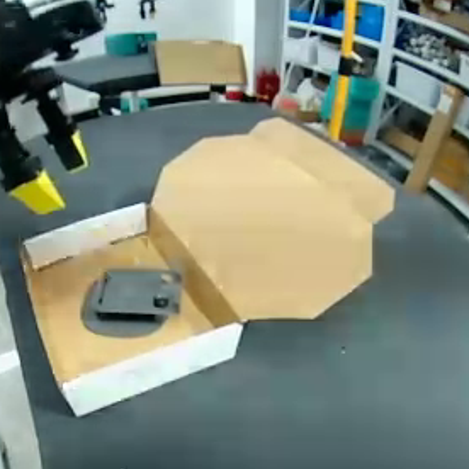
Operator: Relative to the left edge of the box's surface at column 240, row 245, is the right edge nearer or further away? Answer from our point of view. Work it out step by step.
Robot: Normal (right, down, forward): x=-0.17, y=-0.67, z=-0.72
Result: nearer
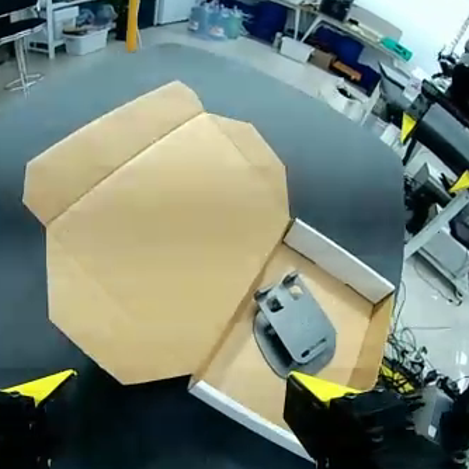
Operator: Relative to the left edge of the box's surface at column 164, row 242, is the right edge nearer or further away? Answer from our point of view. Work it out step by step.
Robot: Normal (right, down, forward): x=0.66, y=-0.26, z=-0.71
Result: further away
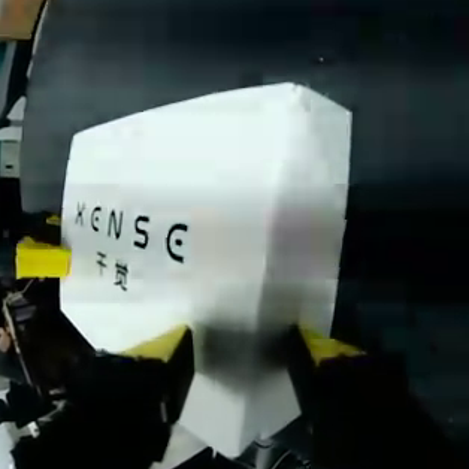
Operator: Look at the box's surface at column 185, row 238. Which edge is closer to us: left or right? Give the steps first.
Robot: Normal (right, down, forward): x=-0.65, y=0.02, z=-0.76
Result: right
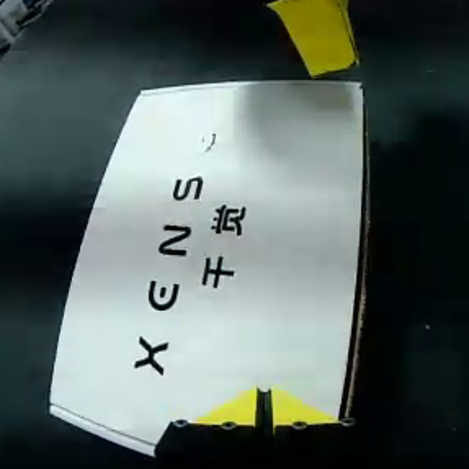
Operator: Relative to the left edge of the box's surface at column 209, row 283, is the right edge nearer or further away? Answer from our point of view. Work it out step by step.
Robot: Normal (right, down, forward): x=-0.24, y=-0.39, z=-0.89
Result: nearer
